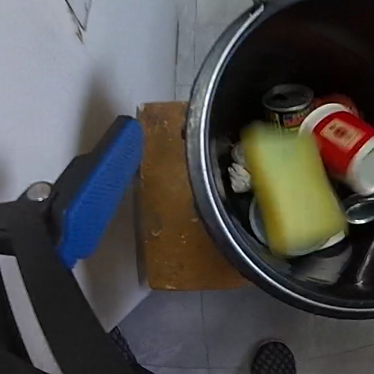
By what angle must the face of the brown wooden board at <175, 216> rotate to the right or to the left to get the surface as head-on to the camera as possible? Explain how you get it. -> Normal (right, down, forward): [-0.06, -0.08, -0.99]
Result: turn it 5 deg to the right
